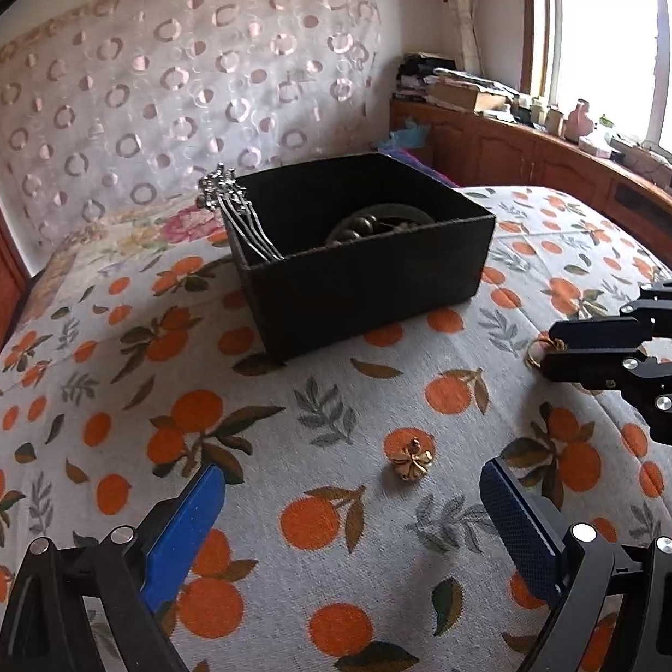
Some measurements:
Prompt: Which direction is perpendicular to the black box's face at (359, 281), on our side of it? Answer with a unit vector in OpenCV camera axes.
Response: [0.39, 0.66, -0.65]

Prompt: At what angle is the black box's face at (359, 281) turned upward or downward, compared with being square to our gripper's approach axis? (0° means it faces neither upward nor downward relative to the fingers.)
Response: Downward by 37 deg

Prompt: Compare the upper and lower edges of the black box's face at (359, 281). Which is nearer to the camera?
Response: The upper edge

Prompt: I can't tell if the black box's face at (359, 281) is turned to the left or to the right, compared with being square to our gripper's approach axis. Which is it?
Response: To the right

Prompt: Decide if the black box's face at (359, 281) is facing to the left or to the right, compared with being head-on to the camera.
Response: To the right

